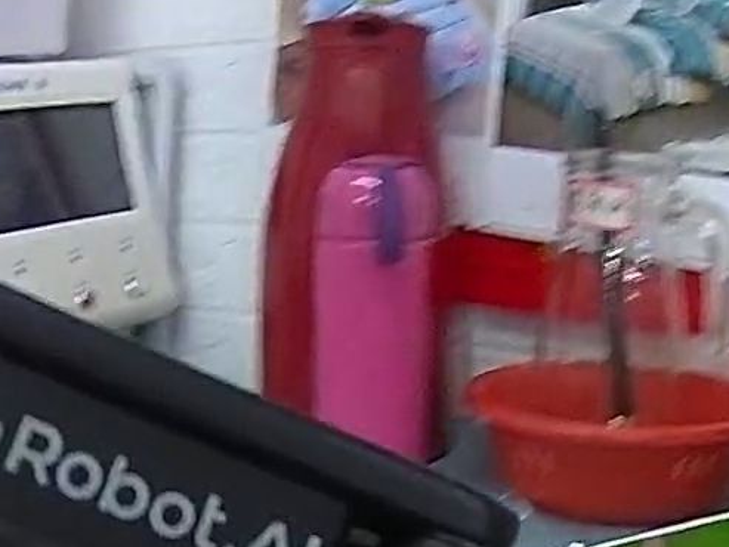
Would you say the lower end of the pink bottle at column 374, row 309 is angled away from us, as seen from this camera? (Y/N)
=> Y
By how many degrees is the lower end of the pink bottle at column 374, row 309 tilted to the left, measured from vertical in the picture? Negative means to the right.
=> 1
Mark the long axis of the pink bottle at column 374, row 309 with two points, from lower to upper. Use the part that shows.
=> column 374, row 462 and column 378, row 156
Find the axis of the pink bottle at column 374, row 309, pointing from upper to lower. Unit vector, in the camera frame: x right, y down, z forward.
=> x=0.00, y=0.98, z=0.18
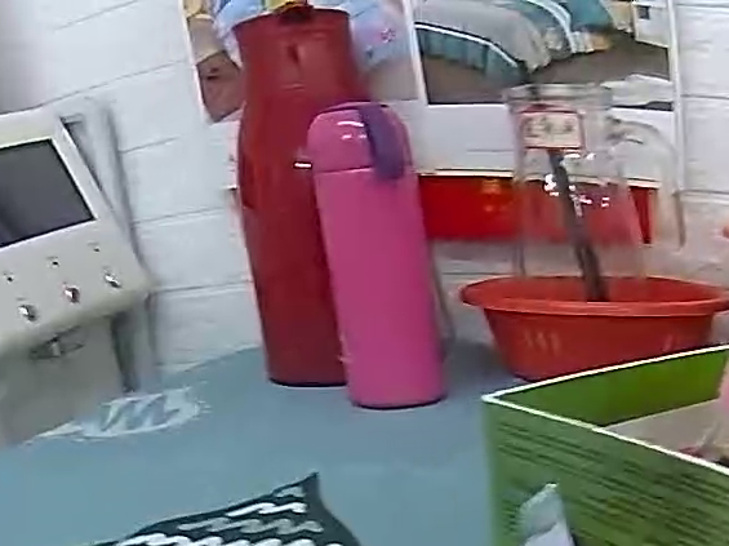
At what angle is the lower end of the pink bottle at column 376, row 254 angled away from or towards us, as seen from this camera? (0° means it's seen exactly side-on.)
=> 8° away
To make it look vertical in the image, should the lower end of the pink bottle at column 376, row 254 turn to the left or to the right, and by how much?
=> turn it 9° left
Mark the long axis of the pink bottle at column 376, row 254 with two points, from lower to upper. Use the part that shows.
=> column 397, row 407 and column 351, row 103
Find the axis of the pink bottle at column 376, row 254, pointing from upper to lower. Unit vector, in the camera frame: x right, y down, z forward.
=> x=0.12, y=0.98, z=0.15
